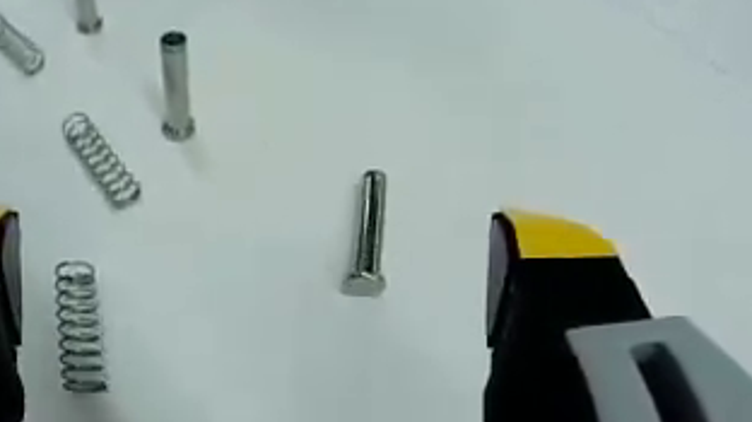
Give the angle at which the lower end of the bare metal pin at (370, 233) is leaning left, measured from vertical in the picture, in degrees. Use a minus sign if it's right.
5
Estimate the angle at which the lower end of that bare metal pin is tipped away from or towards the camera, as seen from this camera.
Towards by 34°
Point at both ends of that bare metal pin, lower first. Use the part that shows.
(364, 296) and (374, 169)
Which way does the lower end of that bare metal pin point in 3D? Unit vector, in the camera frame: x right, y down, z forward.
(-0.03, 0.81, -0.59)
